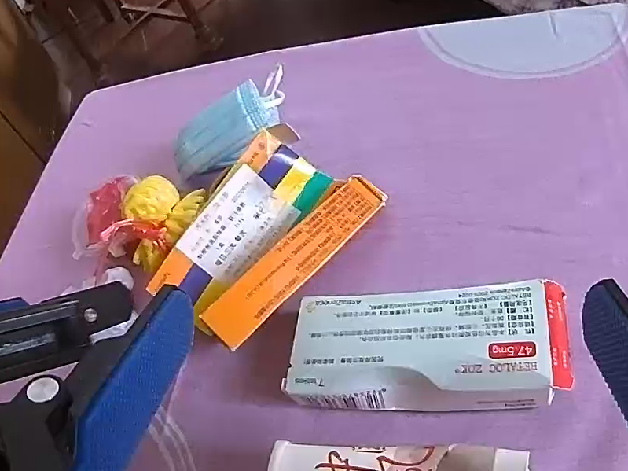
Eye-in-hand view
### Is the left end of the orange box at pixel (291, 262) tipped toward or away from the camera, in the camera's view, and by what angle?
Toward by 19 degrees

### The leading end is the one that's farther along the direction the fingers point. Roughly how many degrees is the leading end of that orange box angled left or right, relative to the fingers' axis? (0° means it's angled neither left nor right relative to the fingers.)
Right by 40 degrees

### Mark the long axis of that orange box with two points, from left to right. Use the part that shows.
(209, 340) and (374, 183)

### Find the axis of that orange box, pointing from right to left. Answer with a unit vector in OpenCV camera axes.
x=-0.67, y=0.63, z=-0.38

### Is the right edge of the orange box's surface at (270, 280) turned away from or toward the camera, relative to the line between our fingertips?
Away

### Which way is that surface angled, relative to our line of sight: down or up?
Up

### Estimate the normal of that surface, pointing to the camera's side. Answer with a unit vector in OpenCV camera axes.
x=0.07, y=-0.47, z=-0.88

